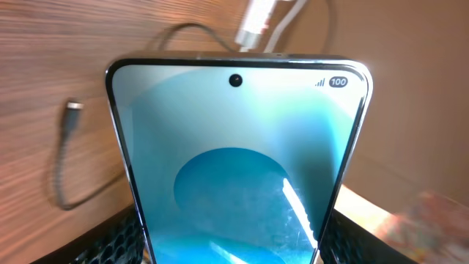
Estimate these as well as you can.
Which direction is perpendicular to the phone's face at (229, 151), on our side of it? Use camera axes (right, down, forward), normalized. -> x=-0.03, y=0.44, z=-0.90
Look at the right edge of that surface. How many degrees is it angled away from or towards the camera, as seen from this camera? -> 3 degrees towards the camera
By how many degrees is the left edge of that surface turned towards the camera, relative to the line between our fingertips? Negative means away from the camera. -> -1
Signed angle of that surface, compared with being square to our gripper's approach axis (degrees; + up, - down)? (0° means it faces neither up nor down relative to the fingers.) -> 0
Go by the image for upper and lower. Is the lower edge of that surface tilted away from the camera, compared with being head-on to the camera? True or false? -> True
